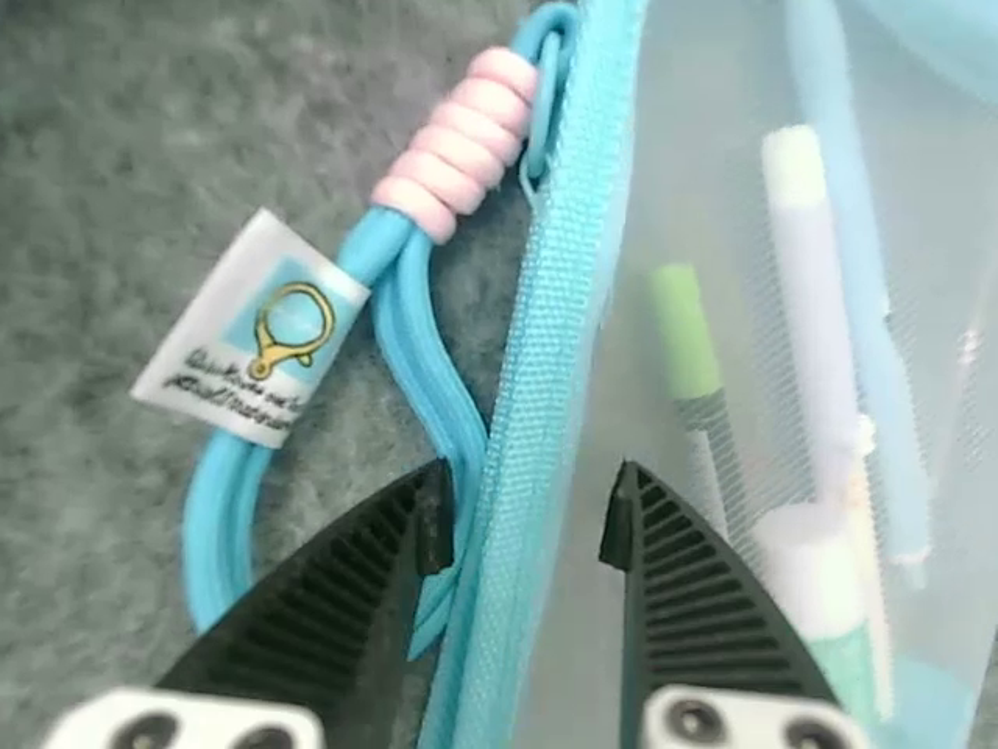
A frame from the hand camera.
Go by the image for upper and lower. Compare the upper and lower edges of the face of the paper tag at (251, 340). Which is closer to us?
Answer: Upper
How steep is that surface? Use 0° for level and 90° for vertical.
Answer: 11 degrees
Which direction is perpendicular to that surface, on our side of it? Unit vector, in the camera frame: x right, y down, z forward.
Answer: (0.44, 0.24, -0.86)
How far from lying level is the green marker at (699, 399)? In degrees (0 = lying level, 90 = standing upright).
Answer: 3 degrees
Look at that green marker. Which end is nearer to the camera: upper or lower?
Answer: Upper
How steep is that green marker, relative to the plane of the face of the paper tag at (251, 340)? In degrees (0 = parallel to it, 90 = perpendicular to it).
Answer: 12 degrees
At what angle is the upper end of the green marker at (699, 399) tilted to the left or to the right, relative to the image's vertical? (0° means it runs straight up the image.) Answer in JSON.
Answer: {"direction": "left", "degrees": 13}
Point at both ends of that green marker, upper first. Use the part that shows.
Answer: (667, 264) and (732, 539)
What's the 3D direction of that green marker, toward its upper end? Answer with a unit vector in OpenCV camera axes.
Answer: (-0.27, -0.95, -0.16)
